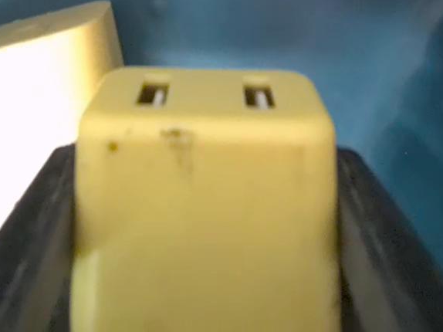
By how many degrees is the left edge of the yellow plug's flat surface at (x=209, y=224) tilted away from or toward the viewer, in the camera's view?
toward the viewer by 1 degree
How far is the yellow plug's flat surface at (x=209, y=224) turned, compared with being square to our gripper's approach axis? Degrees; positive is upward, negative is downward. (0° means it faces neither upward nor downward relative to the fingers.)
30
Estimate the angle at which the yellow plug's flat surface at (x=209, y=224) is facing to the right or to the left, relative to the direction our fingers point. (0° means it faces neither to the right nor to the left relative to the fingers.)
0 degrees
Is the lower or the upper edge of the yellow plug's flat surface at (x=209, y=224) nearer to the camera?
the upper edge
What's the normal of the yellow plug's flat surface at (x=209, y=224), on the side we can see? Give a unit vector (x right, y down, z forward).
(0.03, 0.41, -0.91)
